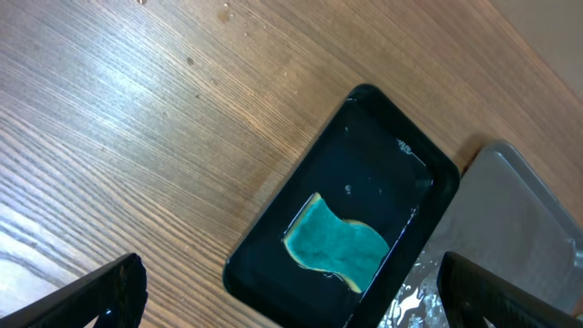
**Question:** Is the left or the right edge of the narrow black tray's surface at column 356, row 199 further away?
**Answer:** The right edge.

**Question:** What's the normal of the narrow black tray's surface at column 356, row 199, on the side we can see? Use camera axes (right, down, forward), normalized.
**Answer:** (0.28, -0.03, -0.96)

